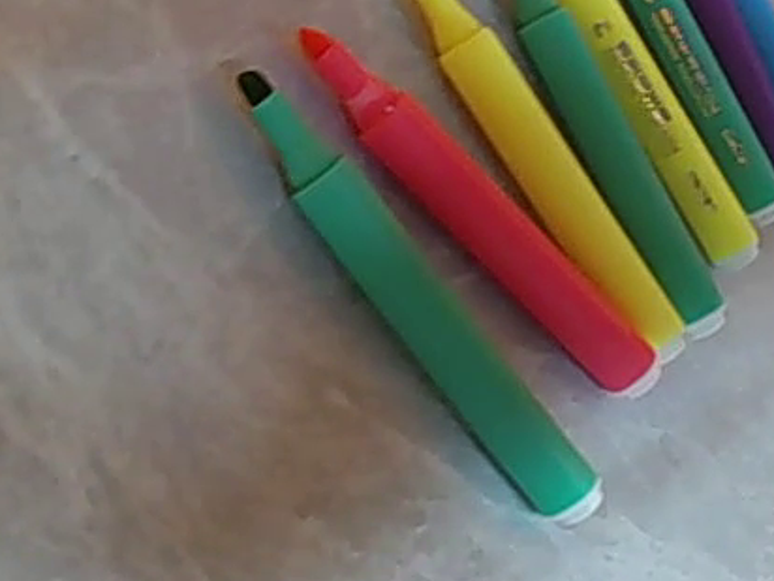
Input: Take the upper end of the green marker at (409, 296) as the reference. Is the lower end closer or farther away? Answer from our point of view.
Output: farther away
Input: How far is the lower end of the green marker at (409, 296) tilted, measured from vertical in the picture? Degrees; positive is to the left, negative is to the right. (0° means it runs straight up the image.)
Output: -37
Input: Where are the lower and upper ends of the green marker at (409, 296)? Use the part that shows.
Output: (583, 519) and (243, 70)
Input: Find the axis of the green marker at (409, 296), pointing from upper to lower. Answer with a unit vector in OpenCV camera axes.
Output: [0.59, 0.77, 0.23]
